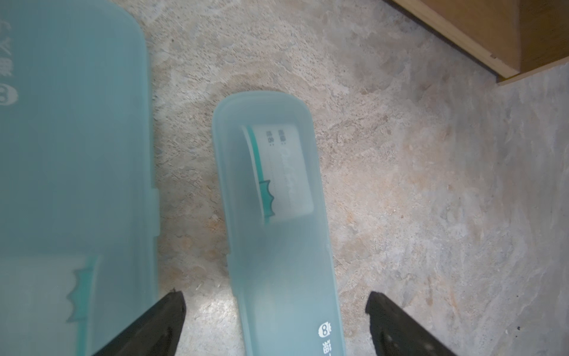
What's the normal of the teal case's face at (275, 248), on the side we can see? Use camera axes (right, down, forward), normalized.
x=0.43, y=-0.07, z=-0.90
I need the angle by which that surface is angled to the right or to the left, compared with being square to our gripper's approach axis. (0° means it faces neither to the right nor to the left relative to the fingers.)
26° right
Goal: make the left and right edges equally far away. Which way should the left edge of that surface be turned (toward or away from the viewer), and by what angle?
Turn it 23° away from the viewer
